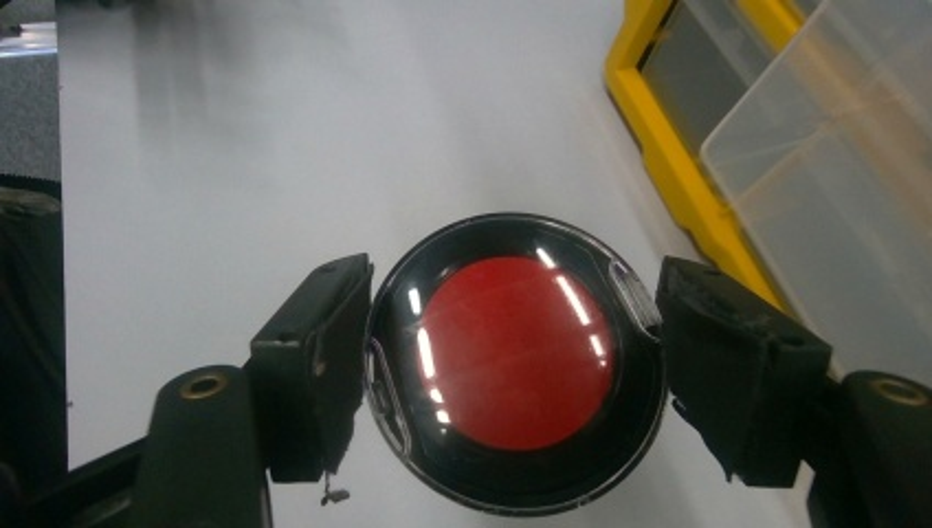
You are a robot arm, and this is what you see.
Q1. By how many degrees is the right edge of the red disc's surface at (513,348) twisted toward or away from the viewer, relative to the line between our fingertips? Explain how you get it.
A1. Normal (right, down, forward): x=0.00, y=-0.43, z=-0.90
Line between the fingertips: x=1.00, y=0.01, z=0.01
Result: 0 degrees

